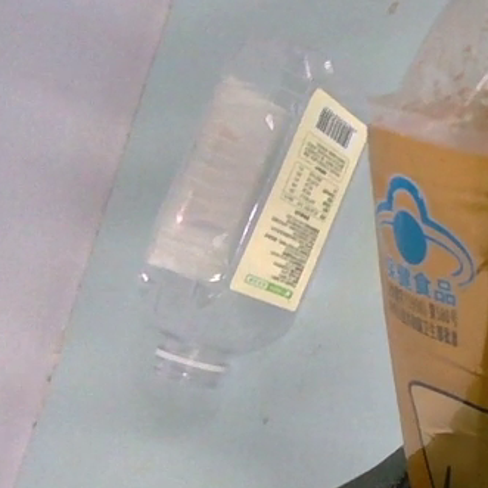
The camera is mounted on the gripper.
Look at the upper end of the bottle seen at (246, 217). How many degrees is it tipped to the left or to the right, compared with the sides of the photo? Right by 20°.
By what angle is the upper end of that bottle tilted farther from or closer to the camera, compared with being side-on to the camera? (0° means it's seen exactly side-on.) Farther by 2°.
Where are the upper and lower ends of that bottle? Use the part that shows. (307, 48) and (186, 386)
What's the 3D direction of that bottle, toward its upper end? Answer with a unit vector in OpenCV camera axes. x=0.33, y=-0.94, z=-0.01
